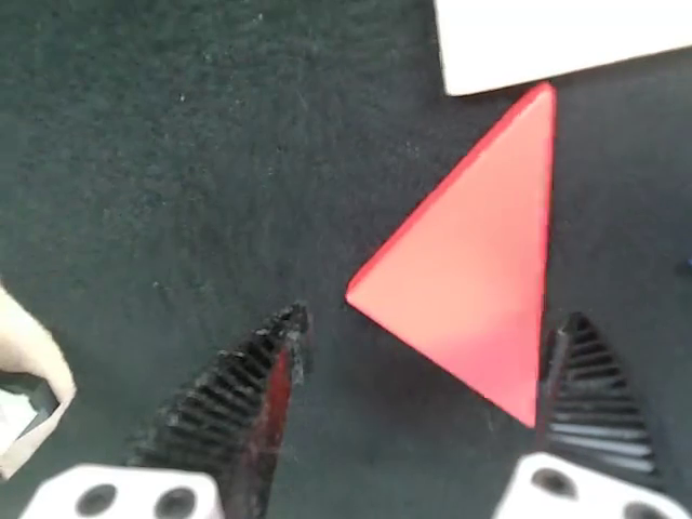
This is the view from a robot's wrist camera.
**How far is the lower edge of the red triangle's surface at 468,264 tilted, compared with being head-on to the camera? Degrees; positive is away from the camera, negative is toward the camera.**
28

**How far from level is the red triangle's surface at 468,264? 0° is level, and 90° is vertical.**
1°

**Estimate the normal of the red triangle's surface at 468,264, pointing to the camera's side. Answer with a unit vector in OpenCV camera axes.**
x=-0.09, y=0.46, z=-0.88

